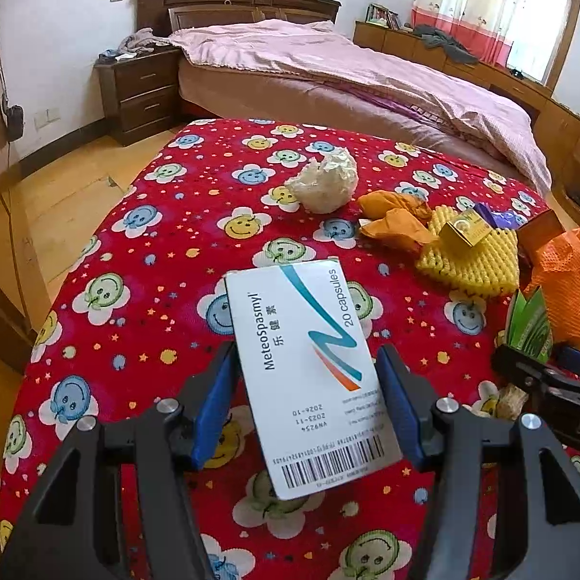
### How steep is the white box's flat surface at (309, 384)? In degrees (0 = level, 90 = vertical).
13°

